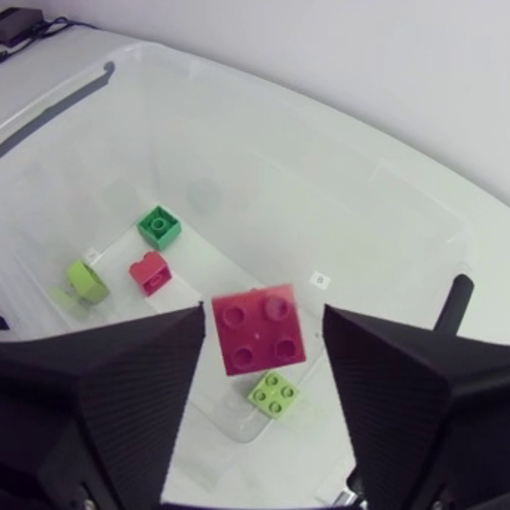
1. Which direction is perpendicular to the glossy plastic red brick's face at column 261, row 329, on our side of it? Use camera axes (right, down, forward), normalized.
[-0.03, -0.09, -1.00]
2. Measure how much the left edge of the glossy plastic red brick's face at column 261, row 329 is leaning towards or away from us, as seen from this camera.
0°
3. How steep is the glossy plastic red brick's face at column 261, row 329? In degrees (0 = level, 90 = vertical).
24°
